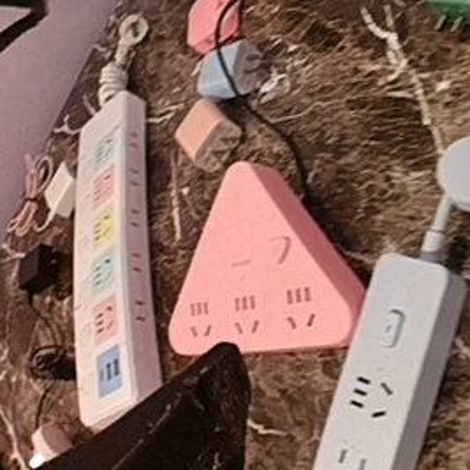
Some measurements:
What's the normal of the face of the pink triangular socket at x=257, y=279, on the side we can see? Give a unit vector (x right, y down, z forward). (-0.71, -0.12, -0.70)
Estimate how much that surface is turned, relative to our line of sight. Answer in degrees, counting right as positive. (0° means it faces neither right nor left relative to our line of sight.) -43
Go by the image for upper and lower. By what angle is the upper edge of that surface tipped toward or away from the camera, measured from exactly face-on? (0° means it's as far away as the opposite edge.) Away from the camera by 5 degrees
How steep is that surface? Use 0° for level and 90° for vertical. 11 degrees
